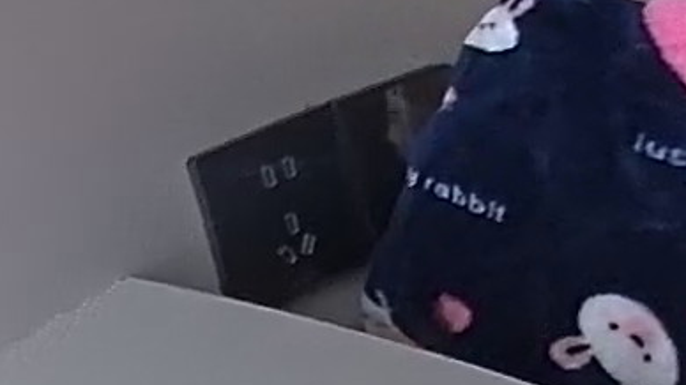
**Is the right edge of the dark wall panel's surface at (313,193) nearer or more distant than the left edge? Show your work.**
Normal (right, down, forward): x=0.68, y=0.09, z=-0.73
Result: More distant

